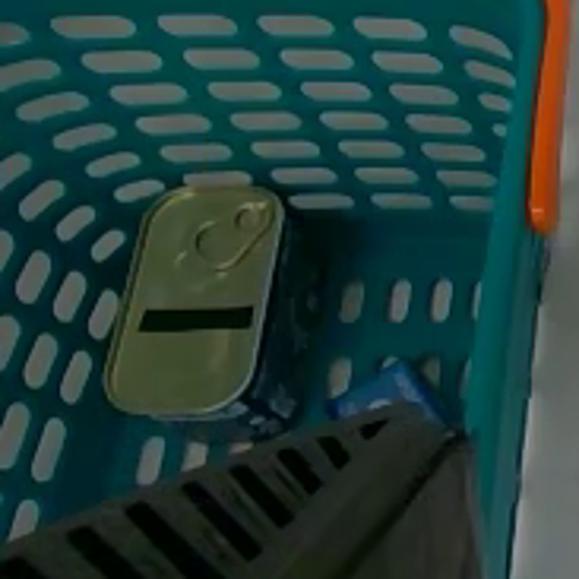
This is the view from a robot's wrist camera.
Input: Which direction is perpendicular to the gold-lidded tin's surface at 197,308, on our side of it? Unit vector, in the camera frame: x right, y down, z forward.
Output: x=-0.41, y=-0.41, z=-0.81
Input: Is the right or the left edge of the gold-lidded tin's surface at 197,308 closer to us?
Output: the right edge
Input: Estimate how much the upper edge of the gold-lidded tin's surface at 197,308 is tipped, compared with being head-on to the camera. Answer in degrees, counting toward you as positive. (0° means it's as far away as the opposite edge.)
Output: -27
